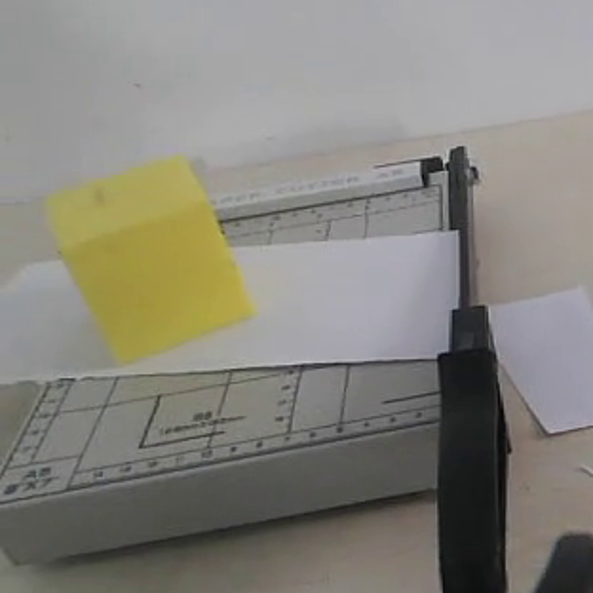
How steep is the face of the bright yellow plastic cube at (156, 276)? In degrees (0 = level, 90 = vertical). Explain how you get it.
Normal (right, down, forward): x=0.29, y=0.40, z=-0.87
Up: x=-0.30, y=-0.82, z=-0.49
Result: 90°
